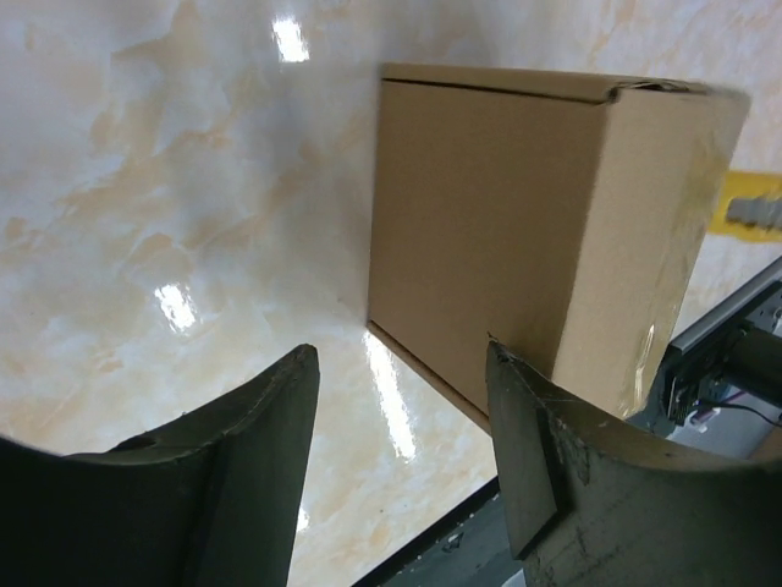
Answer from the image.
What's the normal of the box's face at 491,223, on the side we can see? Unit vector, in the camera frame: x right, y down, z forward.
[-0.86, 0.16, -0.49]
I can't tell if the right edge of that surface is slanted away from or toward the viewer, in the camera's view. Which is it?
Toward the viewer.
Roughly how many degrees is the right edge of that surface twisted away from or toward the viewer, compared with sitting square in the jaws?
Toward the viewer by 57°.
